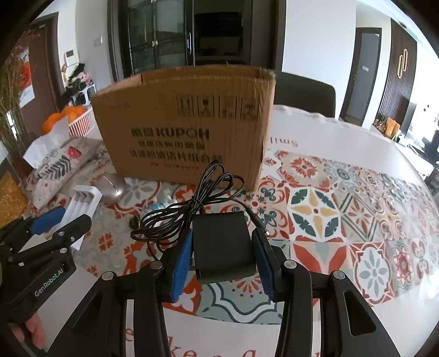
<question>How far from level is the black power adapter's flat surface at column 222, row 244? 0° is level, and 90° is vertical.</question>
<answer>4°.</answer>
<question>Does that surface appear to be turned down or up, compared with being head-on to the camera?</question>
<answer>Up.</answer>
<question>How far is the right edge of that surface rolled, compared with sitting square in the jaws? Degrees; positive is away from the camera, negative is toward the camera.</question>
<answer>1</answer>
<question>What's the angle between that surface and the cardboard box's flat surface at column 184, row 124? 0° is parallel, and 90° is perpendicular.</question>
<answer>86°.</answer>
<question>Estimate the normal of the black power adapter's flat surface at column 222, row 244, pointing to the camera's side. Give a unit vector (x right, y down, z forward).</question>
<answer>[0.02, -0.76, -0.65]</answer>
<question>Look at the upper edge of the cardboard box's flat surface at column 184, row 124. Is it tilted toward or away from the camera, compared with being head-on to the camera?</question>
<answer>Toward.</answer>
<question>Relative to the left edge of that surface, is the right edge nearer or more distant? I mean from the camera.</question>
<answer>Nearer.</answer>
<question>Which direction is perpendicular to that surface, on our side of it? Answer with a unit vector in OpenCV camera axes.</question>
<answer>[-0.16, 0.69, -0.71]</answer>
